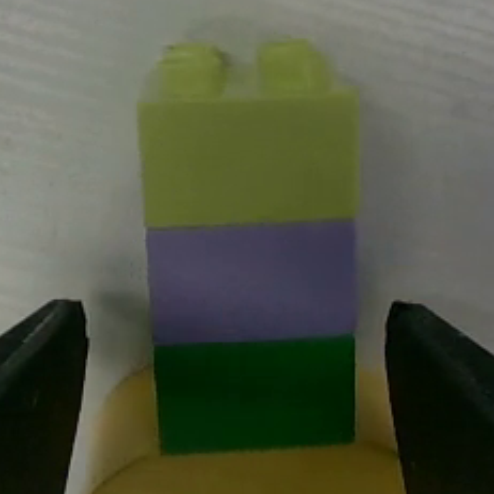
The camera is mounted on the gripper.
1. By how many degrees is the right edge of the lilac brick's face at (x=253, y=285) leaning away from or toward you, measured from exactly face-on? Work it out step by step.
Normal (right, down, forward): x=0.04, y=0.27, z=-0.96
Result: away by 3°
